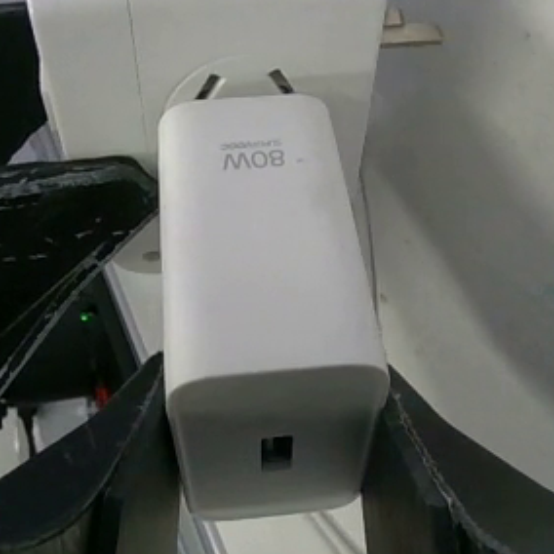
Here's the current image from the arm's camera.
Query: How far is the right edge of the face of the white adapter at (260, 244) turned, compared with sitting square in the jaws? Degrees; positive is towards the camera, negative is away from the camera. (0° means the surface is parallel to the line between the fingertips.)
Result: -1
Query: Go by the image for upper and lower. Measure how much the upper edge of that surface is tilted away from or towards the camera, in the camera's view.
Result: Away from the camera by 37°.
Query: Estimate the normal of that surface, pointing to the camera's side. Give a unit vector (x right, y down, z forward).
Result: x=0.00, y=-0.57, z=-0.82
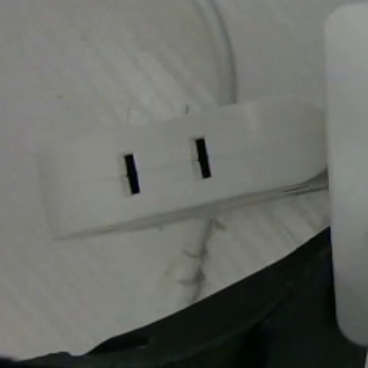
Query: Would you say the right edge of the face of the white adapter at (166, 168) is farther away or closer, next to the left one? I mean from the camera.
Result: Closer.
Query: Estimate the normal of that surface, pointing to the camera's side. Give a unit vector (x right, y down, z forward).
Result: x=-0.43, y=0.07, z=-0.90
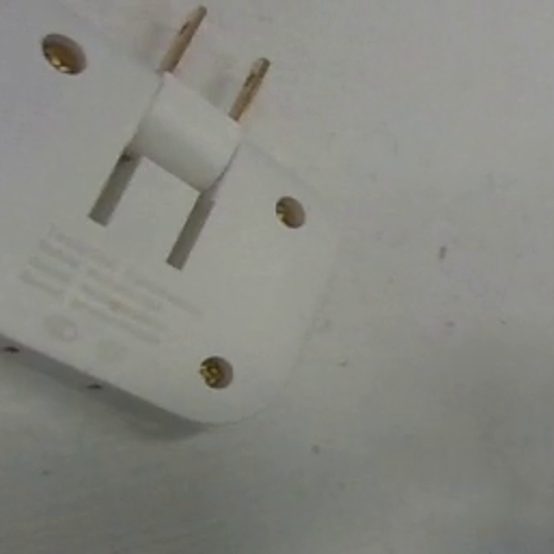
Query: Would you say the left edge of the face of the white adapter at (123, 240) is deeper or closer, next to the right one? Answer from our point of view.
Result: Closer.
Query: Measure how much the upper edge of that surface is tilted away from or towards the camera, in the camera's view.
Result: Away from the camera by 12°.
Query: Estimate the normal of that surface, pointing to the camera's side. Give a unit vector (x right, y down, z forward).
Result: x=0.46, y=-0.17, z=-0.87
